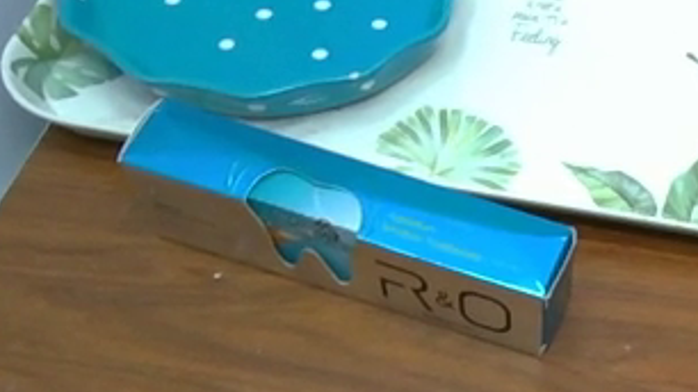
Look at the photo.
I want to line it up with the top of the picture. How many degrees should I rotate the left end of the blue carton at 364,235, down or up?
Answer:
Turn it 18 degrees down
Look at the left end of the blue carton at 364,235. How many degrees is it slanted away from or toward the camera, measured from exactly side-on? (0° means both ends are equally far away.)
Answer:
25 degrees away from the camera
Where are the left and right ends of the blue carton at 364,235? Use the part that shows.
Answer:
119,155 and 567,302
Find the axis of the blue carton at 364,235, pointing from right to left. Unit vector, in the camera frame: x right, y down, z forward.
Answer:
(-0.87, -0.27, 0.42)
